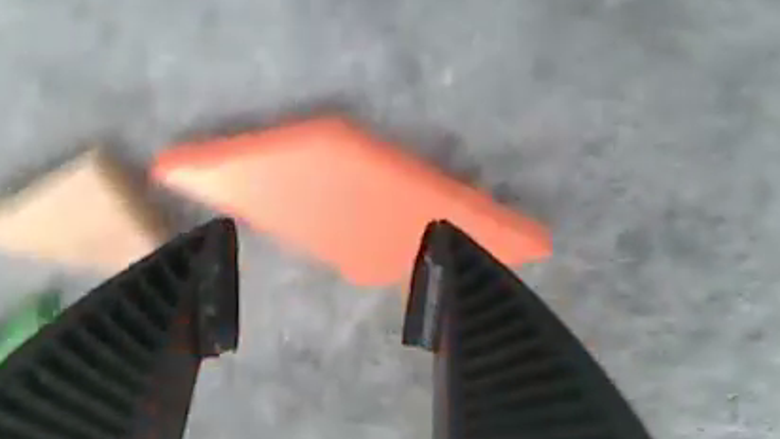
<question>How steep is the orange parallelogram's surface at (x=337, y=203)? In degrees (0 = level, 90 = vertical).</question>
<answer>3 degrees</answer>
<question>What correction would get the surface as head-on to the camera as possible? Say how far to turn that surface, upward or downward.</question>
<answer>turn it up by 39 degrees</answer>
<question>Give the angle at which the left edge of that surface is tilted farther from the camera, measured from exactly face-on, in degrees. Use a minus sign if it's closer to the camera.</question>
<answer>0</answer>
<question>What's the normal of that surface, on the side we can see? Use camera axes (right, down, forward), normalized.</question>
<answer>(0.05, 0.65, -0.76)</answer>
